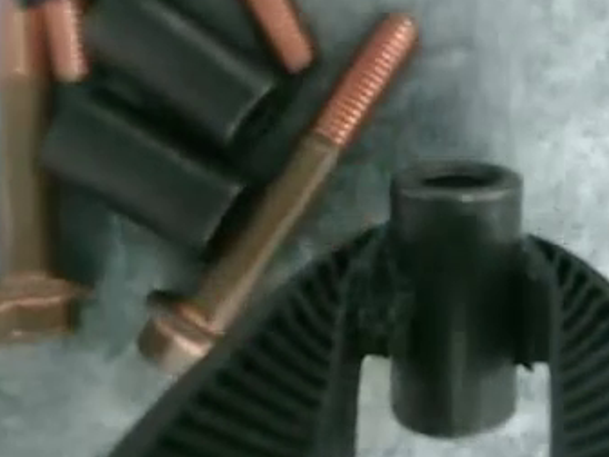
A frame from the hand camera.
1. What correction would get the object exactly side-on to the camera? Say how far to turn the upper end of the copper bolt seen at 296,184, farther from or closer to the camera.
Turn it farther from the camera by 2 degrees.
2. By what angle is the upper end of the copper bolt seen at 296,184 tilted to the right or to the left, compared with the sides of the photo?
To the right by 34 degrees.
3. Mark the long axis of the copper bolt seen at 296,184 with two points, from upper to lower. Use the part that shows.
408,16 and 170,372
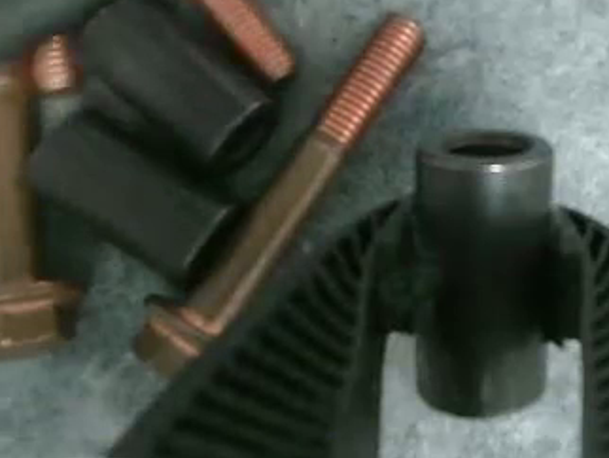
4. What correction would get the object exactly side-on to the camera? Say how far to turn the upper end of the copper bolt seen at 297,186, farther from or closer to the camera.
Turn it closer to the camera by 2 degrees.
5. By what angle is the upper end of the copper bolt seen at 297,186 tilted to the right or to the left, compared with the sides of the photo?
To the right by 35 degrees.
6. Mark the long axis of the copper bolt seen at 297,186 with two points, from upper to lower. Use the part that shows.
413,20 and 165,375
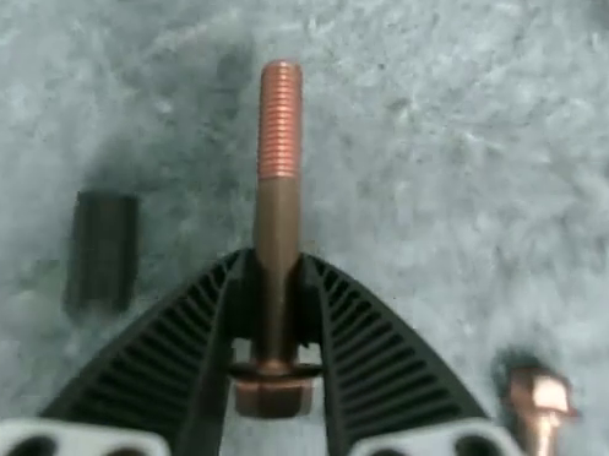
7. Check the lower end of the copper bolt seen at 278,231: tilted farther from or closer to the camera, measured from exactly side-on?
Closer to the camera.
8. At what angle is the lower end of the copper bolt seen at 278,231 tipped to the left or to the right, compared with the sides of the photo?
To the left by 1 degree.
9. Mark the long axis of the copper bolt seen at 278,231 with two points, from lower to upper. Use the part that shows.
274,417 and 282,60
